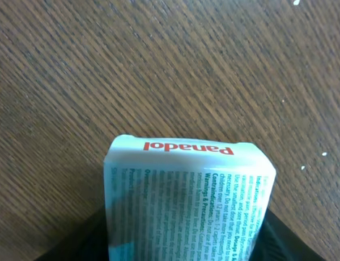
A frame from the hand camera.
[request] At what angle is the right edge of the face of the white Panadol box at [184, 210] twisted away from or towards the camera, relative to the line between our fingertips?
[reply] 0 deg.
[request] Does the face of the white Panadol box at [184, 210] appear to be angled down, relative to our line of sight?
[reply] Yes.
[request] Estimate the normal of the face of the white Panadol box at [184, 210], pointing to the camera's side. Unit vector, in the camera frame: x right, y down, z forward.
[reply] [-0.03, 0.29, -0.96]
